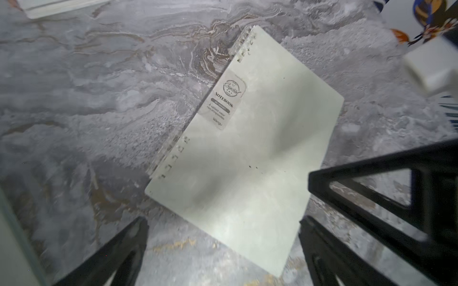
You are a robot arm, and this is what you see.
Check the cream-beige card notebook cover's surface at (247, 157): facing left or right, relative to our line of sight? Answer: Right
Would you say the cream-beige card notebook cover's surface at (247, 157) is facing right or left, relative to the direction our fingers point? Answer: Right
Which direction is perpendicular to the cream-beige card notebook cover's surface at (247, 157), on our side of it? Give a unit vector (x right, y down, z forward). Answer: [0.27, -0.16, -0.95]
